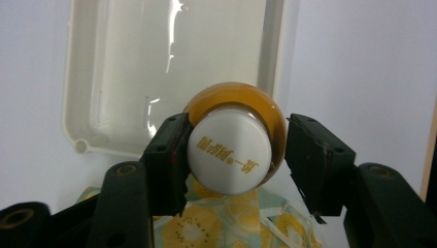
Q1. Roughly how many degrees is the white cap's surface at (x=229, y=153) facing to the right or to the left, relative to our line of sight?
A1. 4° left

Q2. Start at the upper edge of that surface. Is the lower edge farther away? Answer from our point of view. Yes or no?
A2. yes

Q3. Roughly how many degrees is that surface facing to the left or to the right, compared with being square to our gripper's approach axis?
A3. 7° left

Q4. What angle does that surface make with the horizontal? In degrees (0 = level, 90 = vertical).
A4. 6°

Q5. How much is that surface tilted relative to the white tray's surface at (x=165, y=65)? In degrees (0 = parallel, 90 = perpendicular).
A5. 7°

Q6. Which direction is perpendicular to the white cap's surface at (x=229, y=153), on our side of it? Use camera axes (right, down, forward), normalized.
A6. [-0.12, 0.17, -0.98]

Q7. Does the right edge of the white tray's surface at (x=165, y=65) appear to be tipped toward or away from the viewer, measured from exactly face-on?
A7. toward

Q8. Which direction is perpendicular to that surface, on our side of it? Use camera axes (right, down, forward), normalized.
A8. [-0.07, 0.06, -1.00]

